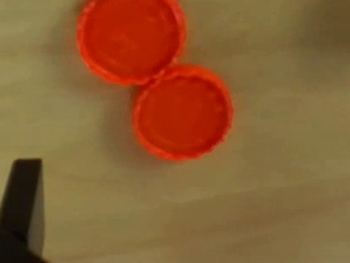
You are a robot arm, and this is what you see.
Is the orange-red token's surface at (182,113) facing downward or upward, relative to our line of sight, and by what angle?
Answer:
32° downward.
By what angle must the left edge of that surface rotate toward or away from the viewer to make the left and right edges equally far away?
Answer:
Turn it 13° away from the viewer.
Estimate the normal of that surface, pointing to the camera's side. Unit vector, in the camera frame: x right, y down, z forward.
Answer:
x=0.18, y=0.54, z=-0.82
